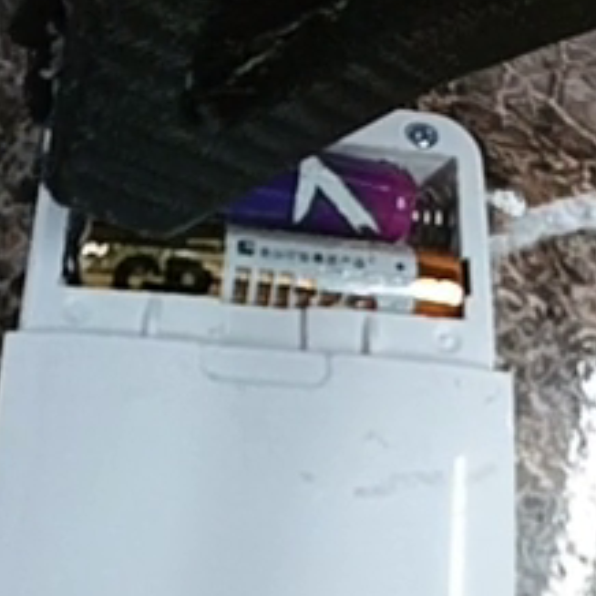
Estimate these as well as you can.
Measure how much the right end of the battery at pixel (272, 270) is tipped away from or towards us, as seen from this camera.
away by 5 degrees
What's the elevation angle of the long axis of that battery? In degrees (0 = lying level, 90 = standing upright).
0 degrees
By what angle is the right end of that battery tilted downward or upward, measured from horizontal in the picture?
down by 4 degrees
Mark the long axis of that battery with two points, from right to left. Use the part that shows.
(467, 287) and (77, 258)
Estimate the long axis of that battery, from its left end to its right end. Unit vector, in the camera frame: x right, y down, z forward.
(0.99, 0.07, 0.10)
